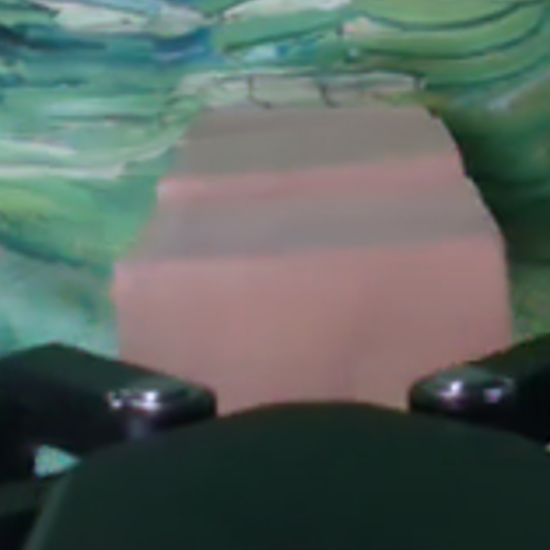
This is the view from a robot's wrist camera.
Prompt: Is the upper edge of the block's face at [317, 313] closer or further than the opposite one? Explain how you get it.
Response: Normal (right, down, forward): (-0.02, 0.14, -0.99)
Result: Closer.

